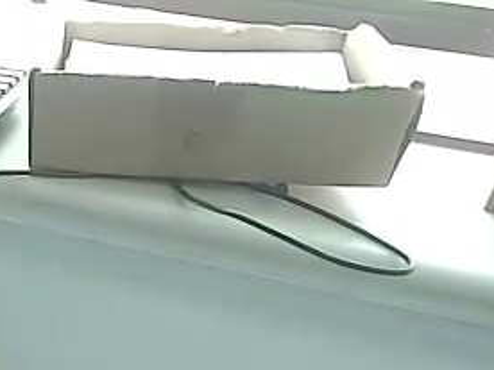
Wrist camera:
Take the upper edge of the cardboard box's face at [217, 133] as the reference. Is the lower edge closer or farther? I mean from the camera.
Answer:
Farther.
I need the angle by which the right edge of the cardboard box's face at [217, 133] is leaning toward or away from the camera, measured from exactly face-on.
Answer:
7° away.
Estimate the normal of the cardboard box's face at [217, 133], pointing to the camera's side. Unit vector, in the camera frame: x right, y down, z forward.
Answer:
(0.14, 0.37, -0.92)
